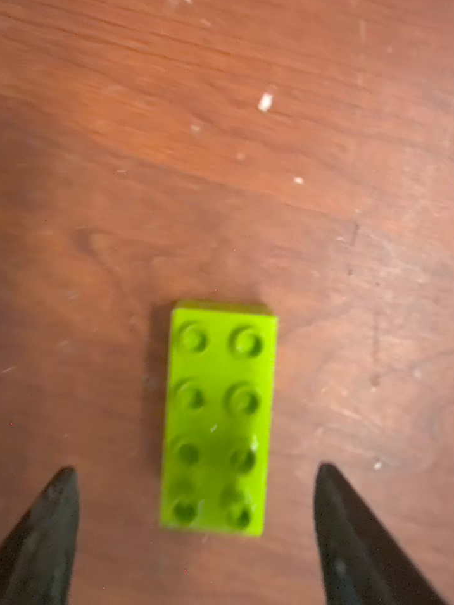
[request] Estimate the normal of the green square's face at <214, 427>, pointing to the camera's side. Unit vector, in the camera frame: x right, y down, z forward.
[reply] x=-0.01, y=0.12, z=-0.99
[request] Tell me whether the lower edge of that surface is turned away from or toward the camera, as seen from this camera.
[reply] Away.
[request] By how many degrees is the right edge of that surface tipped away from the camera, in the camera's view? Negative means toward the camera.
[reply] -3
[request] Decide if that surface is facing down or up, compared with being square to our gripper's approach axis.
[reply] Up.
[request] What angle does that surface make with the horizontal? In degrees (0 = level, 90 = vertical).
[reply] 3°.
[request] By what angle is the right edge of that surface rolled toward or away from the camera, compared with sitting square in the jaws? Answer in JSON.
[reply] {"direction": "toward", "degrees": 4}
